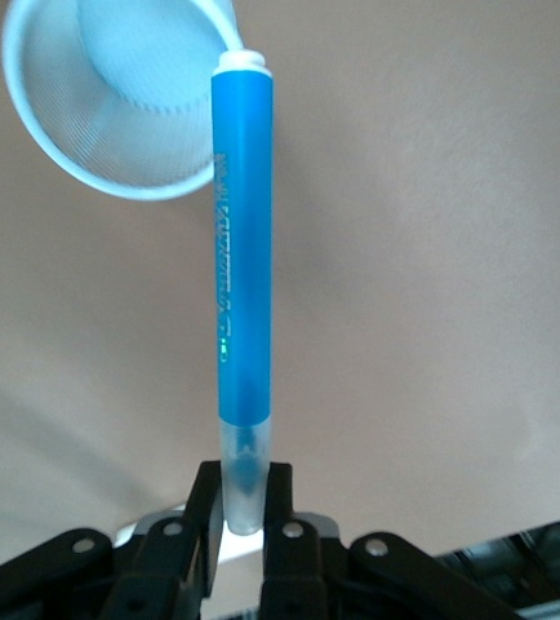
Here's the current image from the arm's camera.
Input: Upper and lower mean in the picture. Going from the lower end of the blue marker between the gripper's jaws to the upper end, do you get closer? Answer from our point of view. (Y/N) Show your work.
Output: Ends: upper (242, 49); lower (246, 534)
Axis, lower to upper (right, down, forward): (0.01, -0.95, -0.32)
Result: Y
